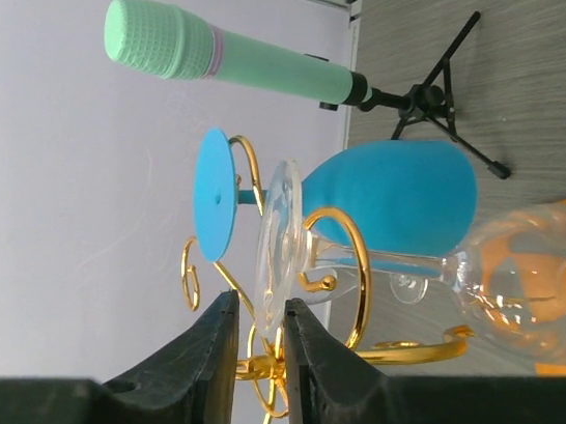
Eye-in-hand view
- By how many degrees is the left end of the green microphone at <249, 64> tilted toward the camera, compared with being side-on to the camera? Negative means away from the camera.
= 39
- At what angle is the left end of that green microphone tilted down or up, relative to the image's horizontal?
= 13 deg up.
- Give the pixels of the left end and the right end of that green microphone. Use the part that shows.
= <104, 31> and <385, 95>
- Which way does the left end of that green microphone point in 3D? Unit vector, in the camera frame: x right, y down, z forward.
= (-0.75, 0.02, -0.66)
